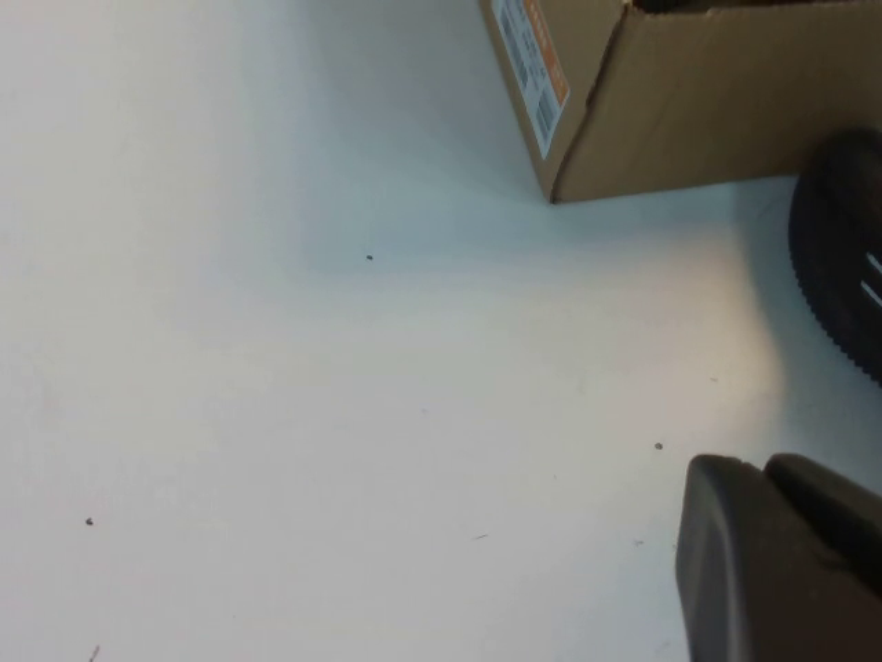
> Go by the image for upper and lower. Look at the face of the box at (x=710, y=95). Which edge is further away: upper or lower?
Lower.
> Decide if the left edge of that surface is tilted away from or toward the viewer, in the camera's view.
Toward.
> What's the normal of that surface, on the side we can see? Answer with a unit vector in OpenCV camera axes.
x=0.21, y=0.89, z=-0.40
